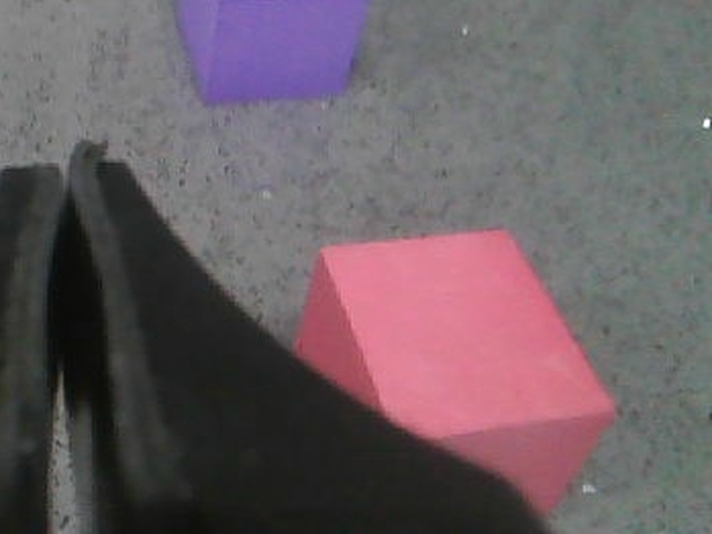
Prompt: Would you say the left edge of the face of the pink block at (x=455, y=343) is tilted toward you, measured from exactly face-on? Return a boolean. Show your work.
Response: Normal (right, down, forward): [0.19, -0.62, -0.76]
Result: true

